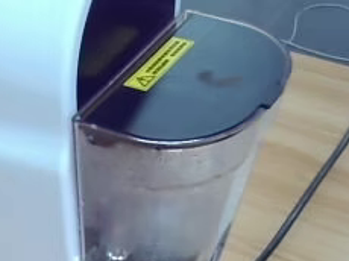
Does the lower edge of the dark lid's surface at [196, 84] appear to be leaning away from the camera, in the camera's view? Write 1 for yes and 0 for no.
0
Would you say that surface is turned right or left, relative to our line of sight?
right
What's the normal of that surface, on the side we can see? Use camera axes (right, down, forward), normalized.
(0.08, -0.81, -0.58)
